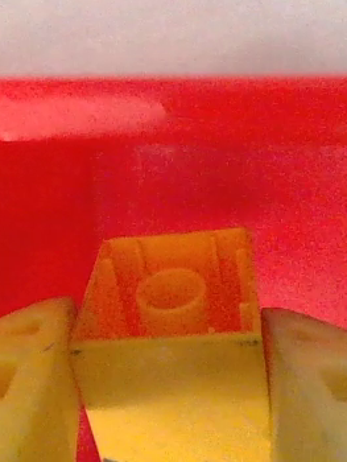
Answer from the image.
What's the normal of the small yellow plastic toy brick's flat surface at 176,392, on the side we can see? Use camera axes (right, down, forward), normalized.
[-0.07, 0.51, -0.86]
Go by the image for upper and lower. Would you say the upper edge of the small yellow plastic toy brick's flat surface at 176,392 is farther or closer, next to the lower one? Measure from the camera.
Closer.
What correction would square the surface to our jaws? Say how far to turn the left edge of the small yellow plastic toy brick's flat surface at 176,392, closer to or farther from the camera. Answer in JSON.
{"turn": "closer", "degrees": 4}
